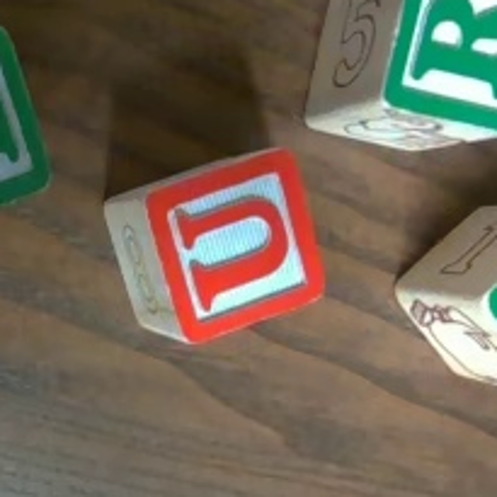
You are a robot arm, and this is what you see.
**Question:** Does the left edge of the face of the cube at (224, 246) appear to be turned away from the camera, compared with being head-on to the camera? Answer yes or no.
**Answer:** No

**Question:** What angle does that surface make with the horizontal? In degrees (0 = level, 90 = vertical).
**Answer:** 1°

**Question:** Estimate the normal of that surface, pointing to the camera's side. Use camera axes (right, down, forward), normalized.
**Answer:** (0.40, 0.04, -0.92)

